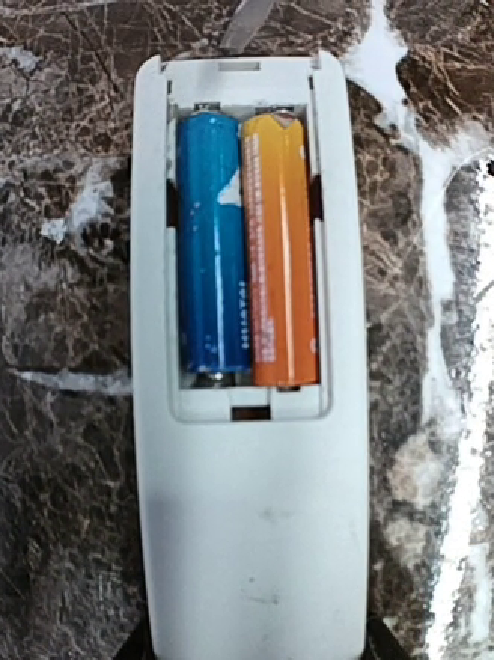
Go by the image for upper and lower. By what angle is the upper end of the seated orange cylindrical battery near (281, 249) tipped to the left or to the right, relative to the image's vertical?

Left by 4 degrees.

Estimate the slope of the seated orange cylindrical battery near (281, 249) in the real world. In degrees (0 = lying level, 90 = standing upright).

0 degrees.

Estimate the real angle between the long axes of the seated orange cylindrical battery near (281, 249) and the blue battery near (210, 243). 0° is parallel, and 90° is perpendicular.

1 degree.

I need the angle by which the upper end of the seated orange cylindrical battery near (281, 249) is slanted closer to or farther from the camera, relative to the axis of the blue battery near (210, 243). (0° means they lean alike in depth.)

0 degrees.

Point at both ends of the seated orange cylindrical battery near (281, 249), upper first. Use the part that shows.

(270, 112) and (290, 386)

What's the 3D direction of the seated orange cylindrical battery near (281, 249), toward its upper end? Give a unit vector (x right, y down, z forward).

(-0.06, -1.00, 0.06)

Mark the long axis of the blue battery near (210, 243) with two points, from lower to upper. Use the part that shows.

(216, 374) and (206, 111)

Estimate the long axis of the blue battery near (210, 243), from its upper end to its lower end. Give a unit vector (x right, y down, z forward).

(0.05, 1.00, -0.07)

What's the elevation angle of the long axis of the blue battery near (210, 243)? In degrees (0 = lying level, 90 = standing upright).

0 degrees.

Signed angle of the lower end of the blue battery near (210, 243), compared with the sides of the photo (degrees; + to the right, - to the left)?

2

